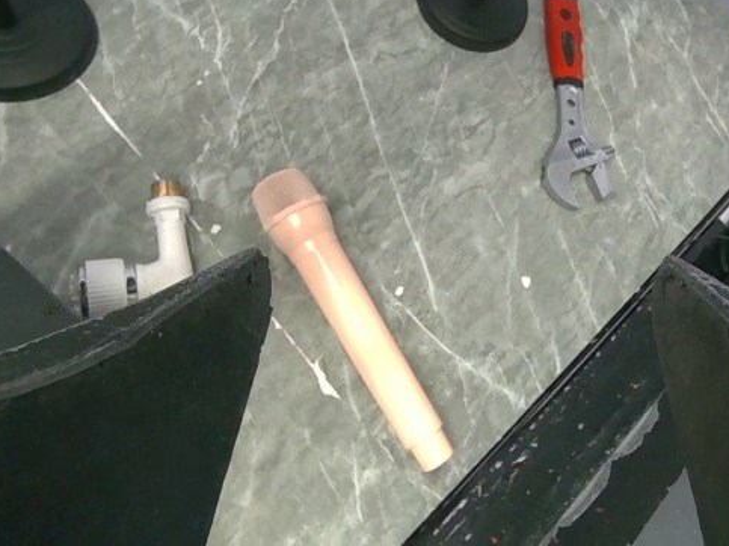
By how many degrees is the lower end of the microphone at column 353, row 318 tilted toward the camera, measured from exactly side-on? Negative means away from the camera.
0
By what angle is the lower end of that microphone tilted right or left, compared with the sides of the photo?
right by 31 deg
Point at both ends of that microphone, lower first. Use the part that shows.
column 441, row 463 and column 268, row 176
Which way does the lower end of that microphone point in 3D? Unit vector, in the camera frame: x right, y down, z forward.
(0.52, 0.85, -0.05)
